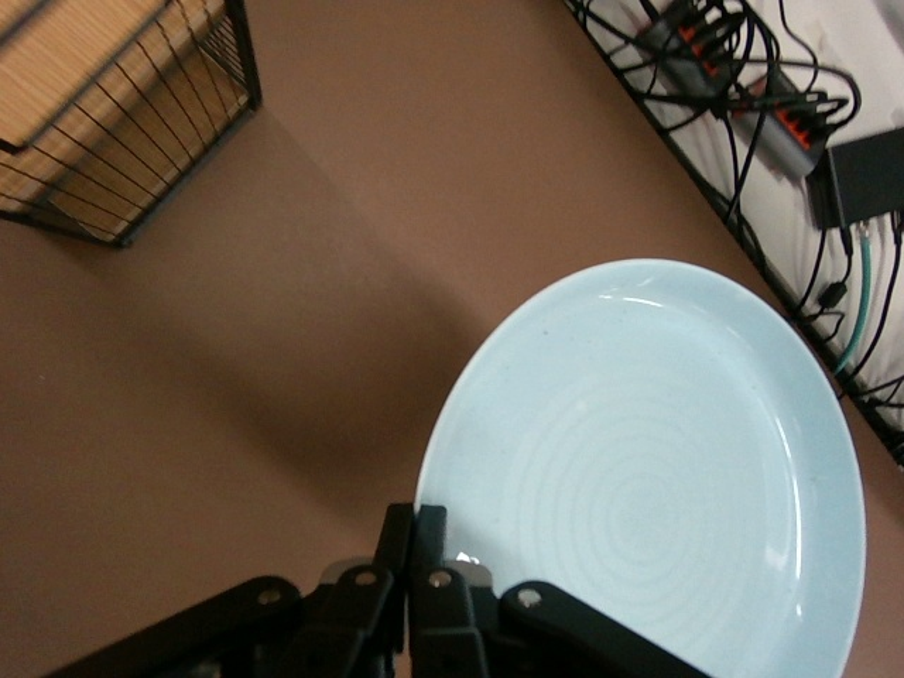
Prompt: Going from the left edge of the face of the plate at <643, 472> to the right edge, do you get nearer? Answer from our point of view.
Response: Nope.

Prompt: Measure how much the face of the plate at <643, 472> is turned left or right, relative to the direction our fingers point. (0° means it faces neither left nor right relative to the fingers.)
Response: Right by 13°.

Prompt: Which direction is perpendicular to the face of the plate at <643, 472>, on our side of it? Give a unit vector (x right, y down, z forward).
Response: [0.22, -0.09, -0.97]

